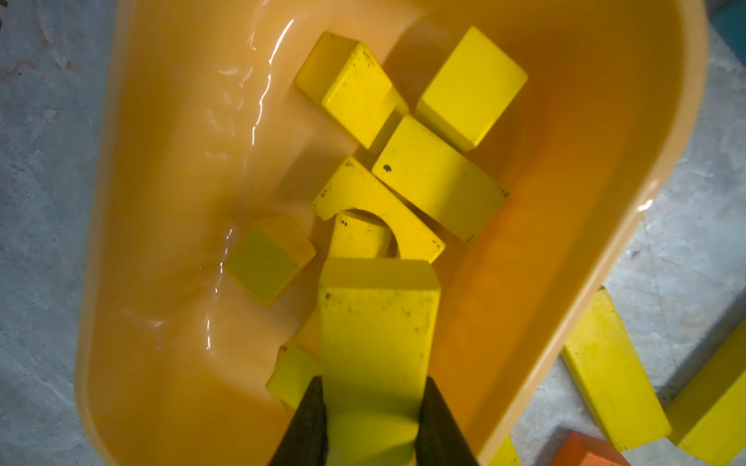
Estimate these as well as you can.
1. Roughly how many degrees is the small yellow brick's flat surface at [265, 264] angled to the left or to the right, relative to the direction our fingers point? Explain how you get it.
Normal (right, down, forward): [-0.08, 0.15, -0.99]
Fingers: [-0.02, -0.44, 0.90]
Result: to the left by 6 deg
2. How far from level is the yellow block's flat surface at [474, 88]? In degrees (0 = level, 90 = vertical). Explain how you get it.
Normal (right, down, forward): [-0.06, 0.18, -0.98]
Up: [-0.12, 0.19, -0.97]
Result: 4 deg
